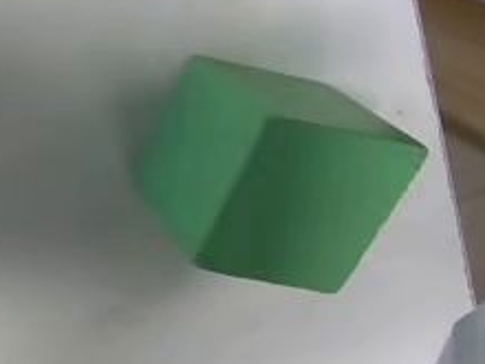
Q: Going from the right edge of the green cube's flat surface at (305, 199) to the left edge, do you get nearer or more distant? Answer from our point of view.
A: nearer
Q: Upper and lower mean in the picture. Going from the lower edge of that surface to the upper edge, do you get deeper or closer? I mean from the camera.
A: closer
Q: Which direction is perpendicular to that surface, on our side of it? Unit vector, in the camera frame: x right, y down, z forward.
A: [0.41, 0.45, -0.79]
